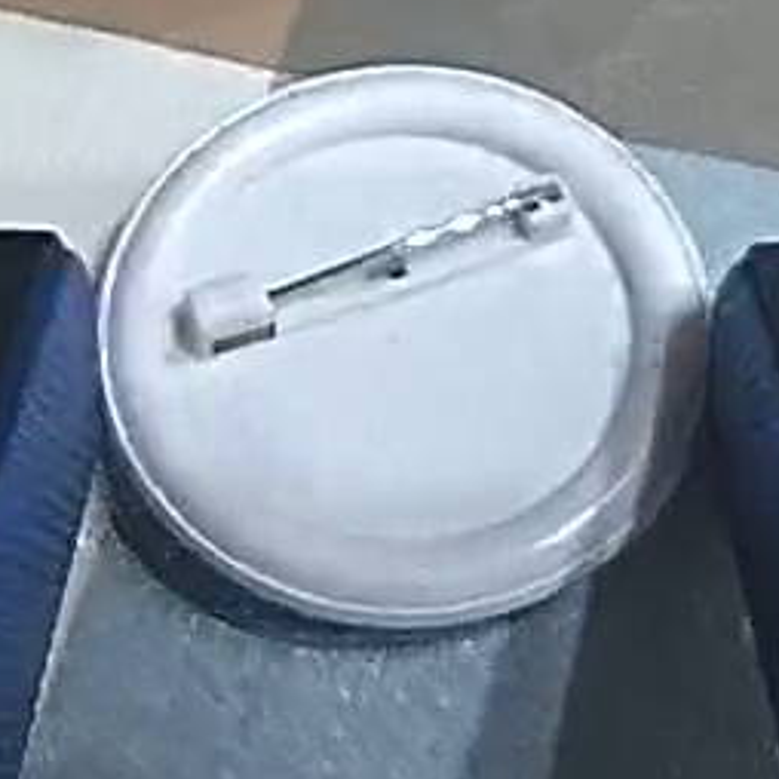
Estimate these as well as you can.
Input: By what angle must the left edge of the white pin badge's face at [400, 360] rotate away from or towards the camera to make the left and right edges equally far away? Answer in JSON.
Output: {"turn": "towards", "degrees": 3}
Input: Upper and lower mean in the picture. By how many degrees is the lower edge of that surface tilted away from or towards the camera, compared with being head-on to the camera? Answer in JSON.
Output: {"direction": "towards", "degrees": 21}
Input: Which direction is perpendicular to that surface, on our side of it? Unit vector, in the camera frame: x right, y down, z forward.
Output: (-0.05, -0.35, -0.93)
